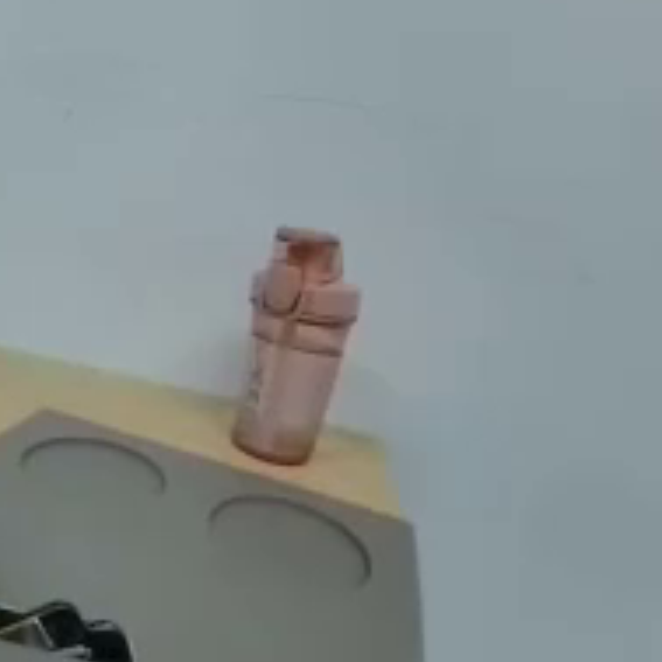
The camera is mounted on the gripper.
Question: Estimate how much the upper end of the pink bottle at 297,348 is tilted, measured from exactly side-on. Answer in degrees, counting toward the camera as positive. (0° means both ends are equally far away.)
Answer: 15

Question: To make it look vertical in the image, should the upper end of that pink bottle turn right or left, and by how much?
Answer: turn it left by 10 deg

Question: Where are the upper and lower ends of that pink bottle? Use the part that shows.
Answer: 314,229 and 271,463

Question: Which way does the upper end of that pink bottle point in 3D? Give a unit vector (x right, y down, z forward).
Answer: (0.18, -0.96, -0.22)

